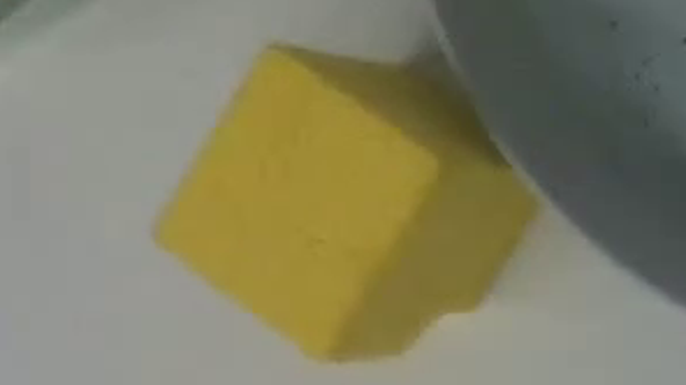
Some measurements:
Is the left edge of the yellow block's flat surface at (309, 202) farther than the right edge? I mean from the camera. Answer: Yes.
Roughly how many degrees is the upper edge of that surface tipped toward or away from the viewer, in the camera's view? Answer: 3° away from the viewer.
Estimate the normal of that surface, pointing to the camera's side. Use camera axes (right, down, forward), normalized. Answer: x=-0.52, y=-0.04, z=-0.85
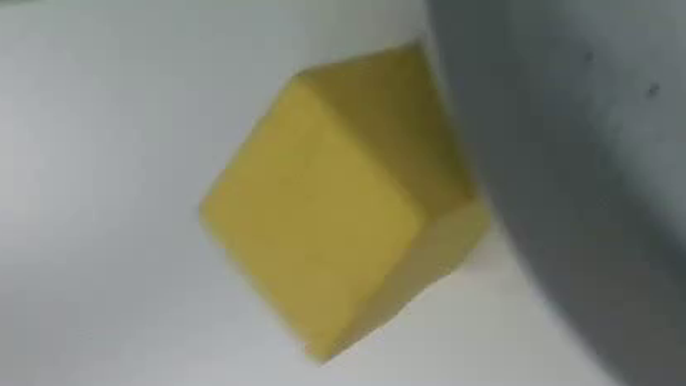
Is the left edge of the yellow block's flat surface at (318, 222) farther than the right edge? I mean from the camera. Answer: Yes.
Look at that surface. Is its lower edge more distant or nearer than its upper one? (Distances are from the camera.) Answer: More distant.
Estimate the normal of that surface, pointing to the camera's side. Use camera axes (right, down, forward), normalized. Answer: x=-0.56, y=0.21, z=-0.80
